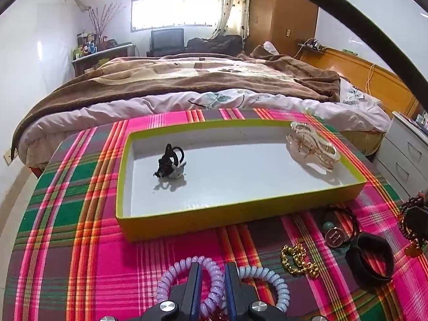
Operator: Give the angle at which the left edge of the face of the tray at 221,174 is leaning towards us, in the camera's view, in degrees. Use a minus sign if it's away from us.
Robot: 7
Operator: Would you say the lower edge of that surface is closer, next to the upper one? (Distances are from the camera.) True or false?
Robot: True.
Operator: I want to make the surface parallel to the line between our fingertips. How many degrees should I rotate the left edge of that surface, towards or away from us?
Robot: Turn it 2 deg away from us.
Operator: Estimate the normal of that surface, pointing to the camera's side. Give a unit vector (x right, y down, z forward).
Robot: x=0.05, y=-0.80, z=-0.59
